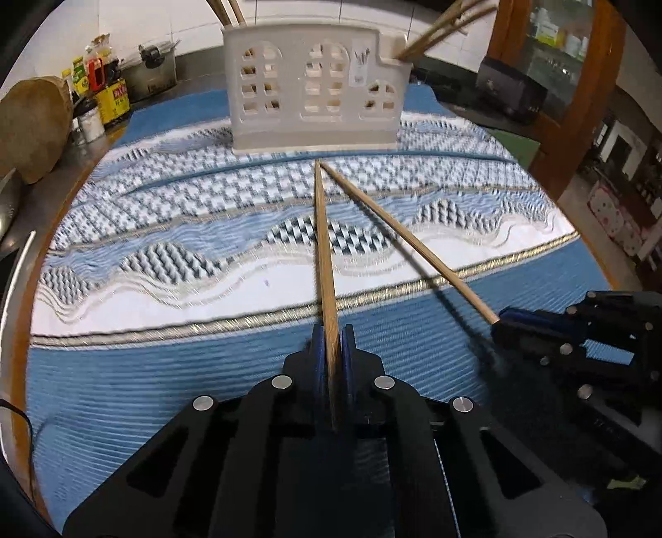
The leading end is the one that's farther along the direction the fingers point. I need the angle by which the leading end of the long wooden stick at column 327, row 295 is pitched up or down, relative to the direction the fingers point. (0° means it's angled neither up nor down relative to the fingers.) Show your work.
Ends: upper column 317, row 160; lower column 339, row 429
Axis, lower to upper (right, down, forward): x=-0.07, y=-0.77, z=0.63
Fingers: x=0.00, y=-0.27, z=0.96
Result: 35° up
